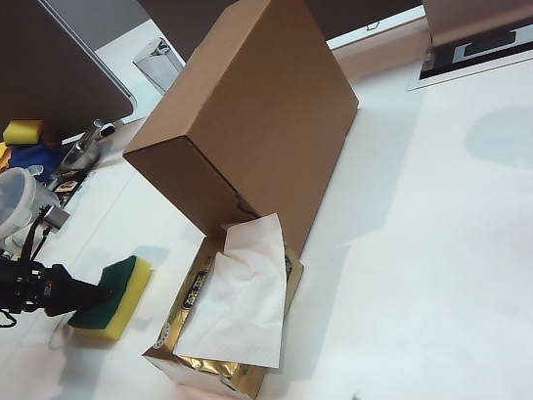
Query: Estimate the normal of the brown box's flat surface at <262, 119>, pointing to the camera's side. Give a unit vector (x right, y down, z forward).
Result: x=0.76, y=-0.11, z=-0.64
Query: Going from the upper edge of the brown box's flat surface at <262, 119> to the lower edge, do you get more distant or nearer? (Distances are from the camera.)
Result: nearer
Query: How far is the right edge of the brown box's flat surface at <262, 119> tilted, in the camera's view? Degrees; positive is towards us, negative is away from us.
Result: -51
